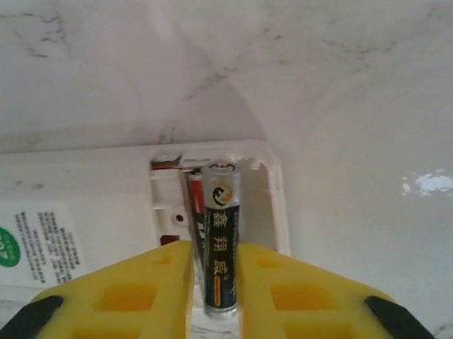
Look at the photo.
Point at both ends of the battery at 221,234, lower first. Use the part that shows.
218,313 and 225,162
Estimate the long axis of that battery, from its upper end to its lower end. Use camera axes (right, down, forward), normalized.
[-0.04, 0.94, 0.35]
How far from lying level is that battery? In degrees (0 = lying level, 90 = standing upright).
3 deg
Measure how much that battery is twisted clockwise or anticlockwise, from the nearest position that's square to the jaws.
2 deg clockwise
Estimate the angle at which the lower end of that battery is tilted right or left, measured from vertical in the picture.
2 deg left
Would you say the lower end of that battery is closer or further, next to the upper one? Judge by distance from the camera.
further
